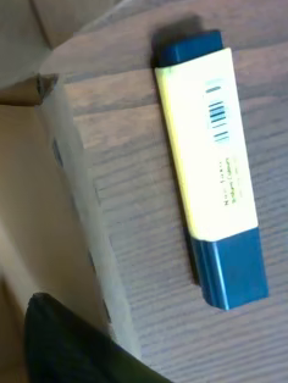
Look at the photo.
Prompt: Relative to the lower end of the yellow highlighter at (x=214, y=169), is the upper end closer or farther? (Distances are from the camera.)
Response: Closer

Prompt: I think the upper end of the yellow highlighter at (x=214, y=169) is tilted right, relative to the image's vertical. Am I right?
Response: No

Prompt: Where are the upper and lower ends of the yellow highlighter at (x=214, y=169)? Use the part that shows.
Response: (x=188, y=37) and (x=241, y=310)

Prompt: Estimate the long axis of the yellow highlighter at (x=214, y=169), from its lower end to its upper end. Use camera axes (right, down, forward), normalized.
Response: [-0.17, -0.91, -0.37]

